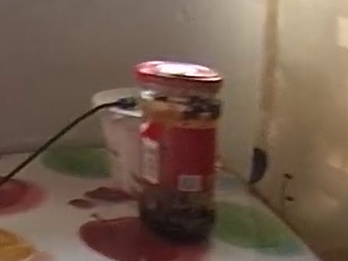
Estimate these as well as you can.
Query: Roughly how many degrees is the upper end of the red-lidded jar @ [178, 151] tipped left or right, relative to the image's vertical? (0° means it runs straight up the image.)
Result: 3 degrees right
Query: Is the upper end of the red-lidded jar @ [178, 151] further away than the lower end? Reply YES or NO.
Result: NO
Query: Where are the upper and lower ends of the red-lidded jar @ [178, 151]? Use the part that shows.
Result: [181, 62] and [170, 240]
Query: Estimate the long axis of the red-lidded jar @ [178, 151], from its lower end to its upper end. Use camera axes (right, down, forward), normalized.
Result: (0.10, -0.96, -0.27)
